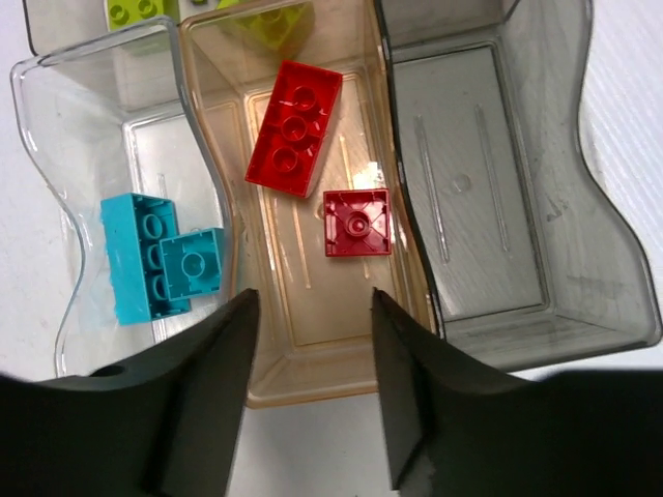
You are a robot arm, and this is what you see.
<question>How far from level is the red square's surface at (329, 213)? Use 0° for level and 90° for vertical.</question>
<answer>5°</answer>
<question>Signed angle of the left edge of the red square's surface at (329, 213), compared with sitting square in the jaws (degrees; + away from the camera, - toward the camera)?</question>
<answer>2</answer>
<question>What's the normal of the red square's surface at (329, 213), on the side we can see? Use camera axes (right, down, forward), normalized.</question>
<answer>x=-0.04, y=0.02, z=-1.00</answer>
